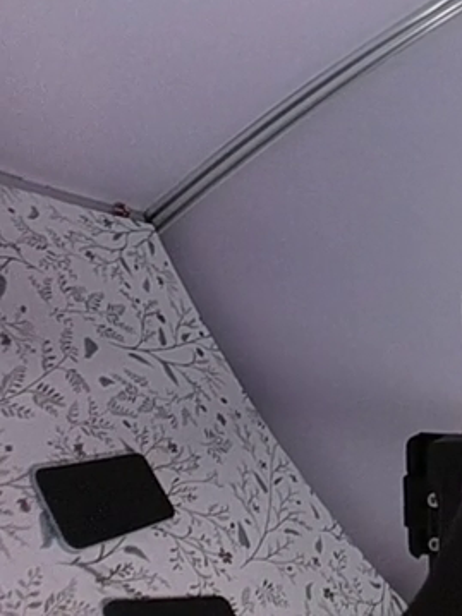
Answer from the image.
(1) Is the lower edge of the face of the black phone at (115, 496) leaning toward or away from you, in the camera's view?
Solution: toward
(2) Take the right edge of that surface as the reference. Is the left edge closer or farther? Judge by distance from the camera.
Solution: closer
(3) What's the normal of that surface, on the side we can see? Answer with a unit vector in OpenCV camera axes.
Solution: (0.72, -0.56, -0.40)
